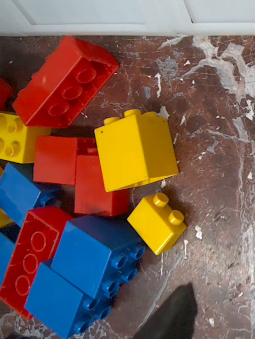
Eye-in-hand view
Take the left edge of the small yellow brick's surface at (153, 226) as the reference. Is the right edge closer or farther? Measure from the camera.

Closer.

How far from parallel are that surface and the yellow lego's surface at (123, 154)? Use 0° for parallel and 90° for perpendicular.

1 degree.

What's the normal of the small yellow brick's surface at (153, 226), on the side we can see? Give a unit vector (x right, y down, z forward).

(-0.66, 0.06, -0.74)

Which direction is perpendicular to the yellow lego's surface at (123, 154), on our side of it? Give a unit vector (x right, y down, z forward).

(-0.67, 0.07, -0.74)

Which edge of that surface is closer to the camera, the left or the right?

Right.

